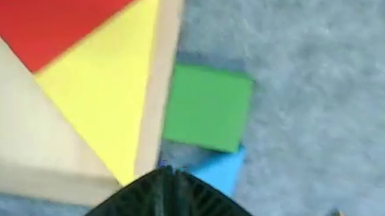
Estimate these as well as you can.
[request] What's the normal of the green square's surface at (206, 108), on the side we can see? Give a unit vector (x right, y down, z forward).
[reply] x=-0.05, y=0.28, z=-0.96
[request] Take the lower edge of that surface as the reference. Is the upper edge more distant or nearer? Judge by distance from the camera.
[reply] Nearer.
